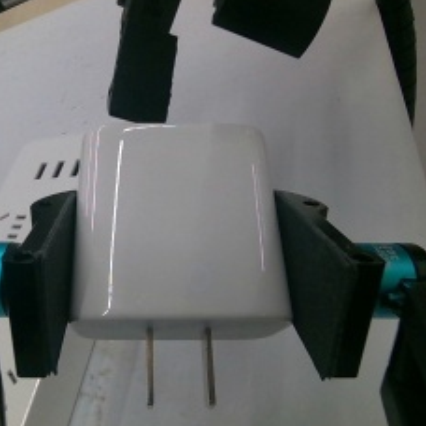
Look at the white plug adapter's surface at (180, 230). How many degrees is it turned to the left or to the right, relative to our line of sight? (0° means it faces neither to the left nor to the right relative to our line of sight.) 4 degrees right
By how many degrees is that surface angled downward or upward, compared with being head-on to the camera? 24 degrees up
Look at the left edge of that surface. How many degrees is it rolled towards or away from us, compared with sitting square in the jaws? 2 degrees away
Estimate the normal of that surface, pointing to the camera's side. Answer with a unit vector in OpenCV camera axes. [0.13, -0.45, -0.88]
